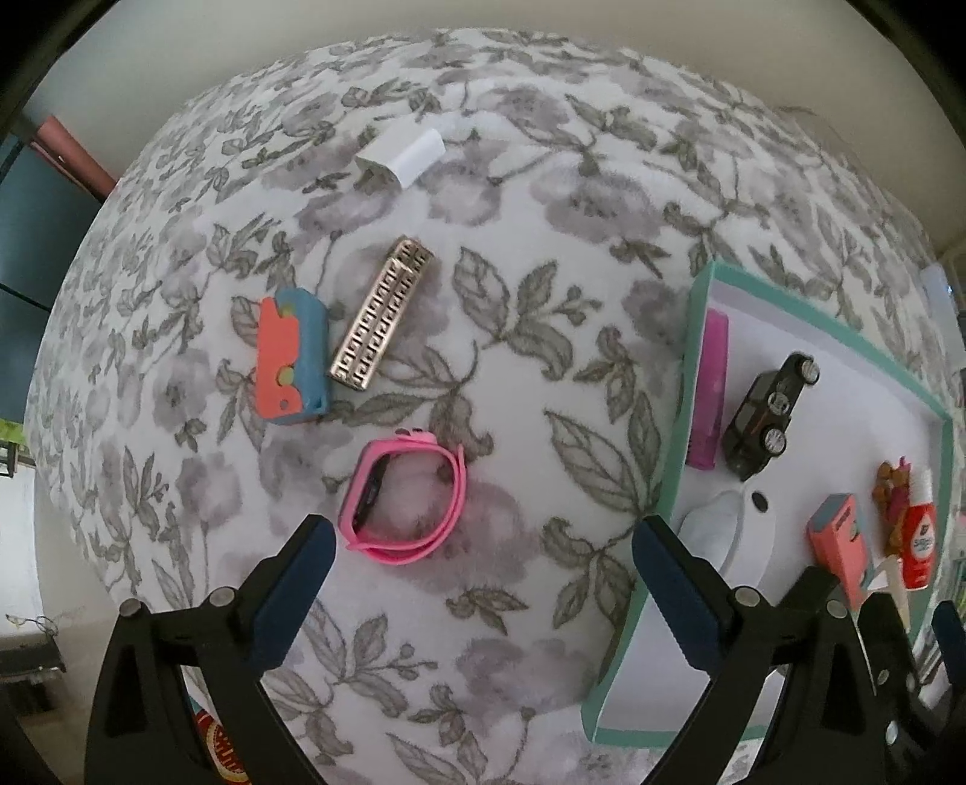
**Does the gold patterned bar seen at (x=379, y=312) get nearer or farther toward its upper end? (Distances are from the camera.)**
farther

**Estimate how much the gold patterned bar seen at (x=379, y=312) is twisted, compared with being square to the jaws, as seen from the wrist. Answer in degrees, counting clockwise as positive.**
24

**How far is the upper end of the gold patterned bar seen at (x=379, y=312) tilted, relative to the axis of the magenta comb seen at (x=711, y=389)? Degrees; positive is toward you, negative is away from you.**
3

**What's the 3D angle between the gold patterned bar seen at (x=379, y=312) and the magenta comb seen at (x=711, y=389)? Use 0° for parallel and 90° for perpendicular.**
5 deg

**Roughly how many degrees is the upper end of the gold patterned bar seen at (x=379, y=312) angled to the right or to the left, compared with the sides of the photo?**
28 deg to the right

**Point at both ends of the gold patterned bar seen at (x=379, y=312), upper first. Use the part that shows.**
(x=419, y=241) and (x=343, y=384)

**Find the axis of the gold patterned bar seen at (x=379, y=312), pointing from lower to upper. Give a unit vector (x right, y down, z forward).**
x=0.39, y=-0.90, z=0.19

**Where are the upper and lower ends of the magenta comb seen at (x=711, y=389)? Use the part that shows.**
(x=718, y=309) and (x=697, y=469)

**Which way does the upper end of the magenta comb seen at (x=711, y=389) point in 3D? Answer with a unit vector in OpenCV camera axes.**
x=0.30, y=-0.93, z=0.21

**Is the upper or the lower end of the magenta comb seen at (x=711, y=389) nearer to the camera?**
the lower end

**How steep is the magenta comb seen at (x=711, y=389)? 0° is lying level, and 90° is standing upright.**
1 deg

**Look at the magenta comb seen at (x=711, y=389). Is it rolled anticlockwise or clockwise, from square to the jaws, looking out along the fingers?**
clockwise

